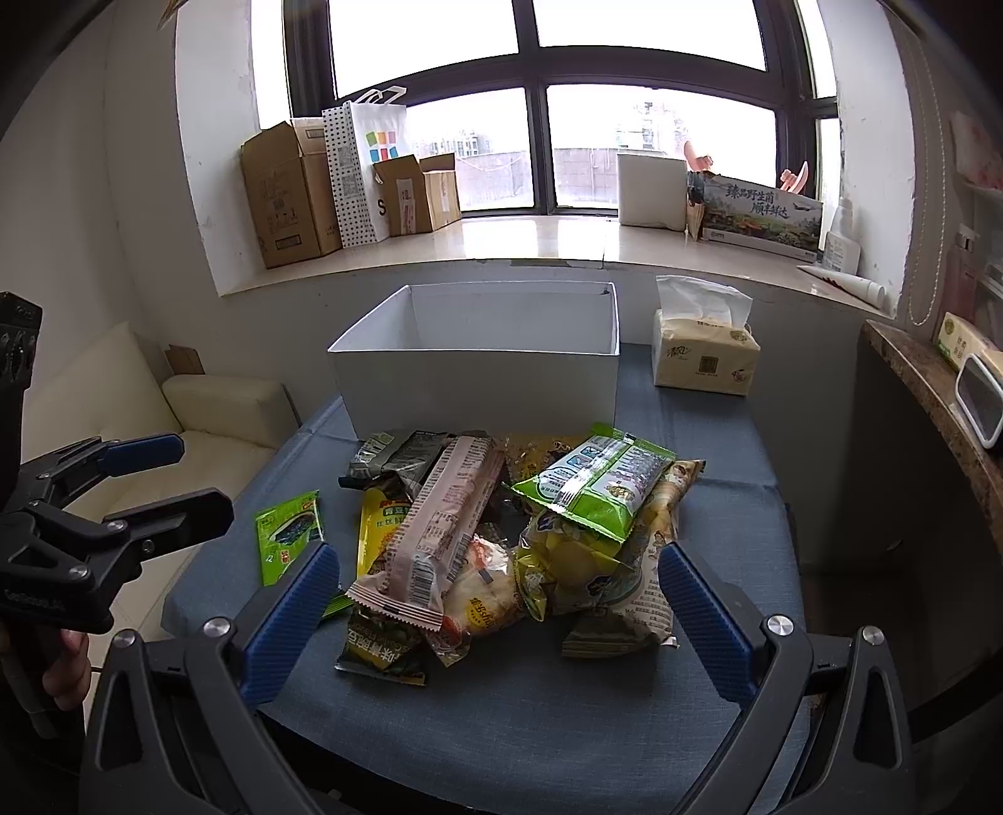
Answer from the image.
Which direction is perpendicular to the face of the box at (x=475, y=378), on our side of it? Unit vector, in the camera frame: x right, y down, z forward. [-0.22, 0.57, -0.79]
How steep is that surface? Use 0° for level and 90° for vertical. 89°
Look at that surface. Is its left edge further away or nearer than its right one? further away
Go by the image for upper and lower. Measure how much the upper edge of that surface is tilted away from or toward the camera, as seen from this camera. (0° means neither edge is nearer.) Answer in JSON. {"direction": "toward", "degrees": 32}
